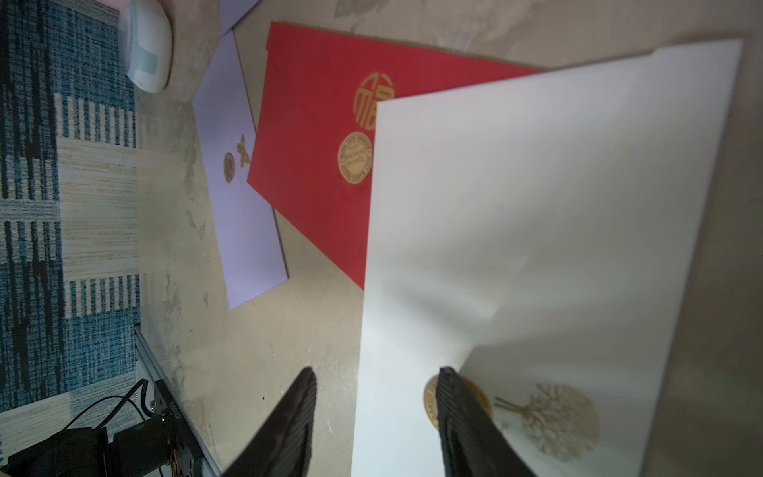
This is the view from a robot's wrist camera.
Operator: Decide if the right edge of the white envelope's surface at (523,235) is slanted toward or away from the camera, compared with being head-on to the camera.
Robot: toward the camera
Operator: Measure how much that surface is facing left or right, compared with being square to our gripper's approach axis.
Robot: 40° left
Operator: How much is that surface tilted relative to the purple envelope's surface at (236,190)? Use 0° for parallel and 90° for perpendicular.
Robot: 2°
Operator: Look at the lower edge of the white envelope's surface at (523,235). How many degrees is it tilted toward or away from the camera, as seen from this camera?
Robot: 4° away from the camera
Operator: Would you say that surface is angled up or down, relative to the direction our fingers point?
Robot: up
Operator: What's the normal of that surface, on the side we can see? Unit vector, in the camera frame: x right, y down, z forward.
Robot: (-0.61, 0.08, -0.79)
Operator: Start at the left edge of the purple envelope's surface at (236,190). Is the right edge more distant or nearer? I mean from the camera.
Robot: nearer
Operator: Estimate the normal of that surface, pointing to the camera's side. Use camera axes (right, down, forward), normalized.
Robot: (-0.63, 0.05, -0.78)
